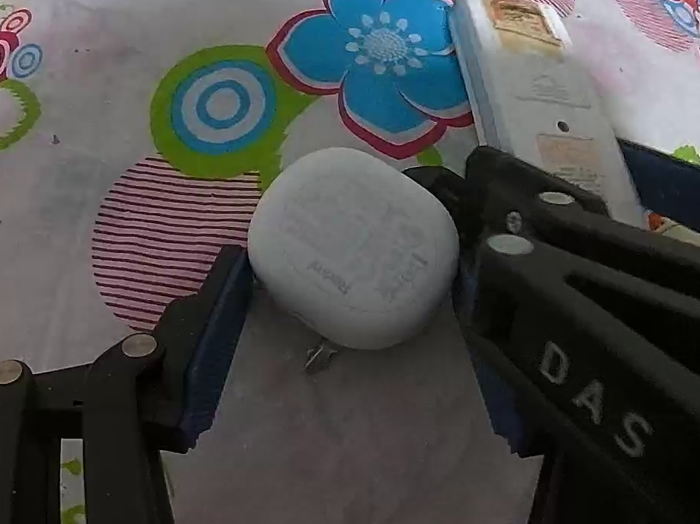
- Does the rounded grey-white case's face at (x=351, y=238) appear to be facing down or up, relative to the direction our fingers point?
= Up.
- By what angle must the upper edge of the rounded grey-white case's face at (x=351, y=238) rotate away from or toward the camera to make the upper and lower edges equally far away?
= Turn it toward the camera by 14°.
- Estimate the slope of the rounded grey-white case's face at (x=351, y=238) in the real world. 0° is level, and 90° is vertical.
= 9°.
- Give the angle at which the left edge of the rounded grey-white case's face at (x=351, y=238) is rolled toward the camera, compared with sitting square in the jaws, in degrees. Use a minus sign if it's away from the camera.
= 0
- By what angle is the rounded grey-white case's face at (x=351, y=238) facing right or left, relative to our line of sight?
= Right by 1°.
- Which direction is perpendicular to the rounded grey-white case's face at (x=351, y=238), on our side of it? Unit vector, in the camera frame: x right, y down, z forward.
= (0.01, -0.19, -0.98)
